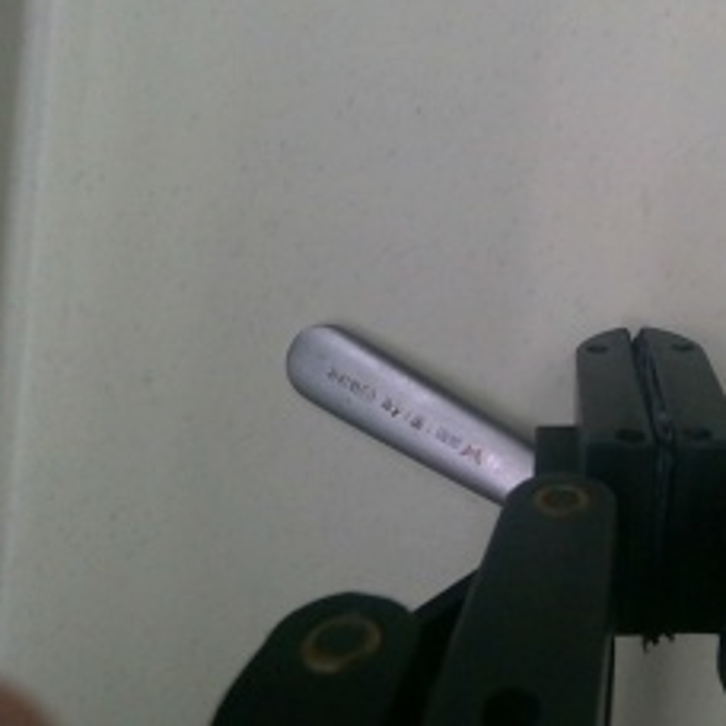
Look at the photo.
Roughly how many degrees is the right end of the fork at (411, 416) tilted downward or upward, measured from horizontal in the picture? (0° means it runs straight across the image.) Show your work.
Ends: right (526, 485); left (290, 344)
Result: Down by 31 deg
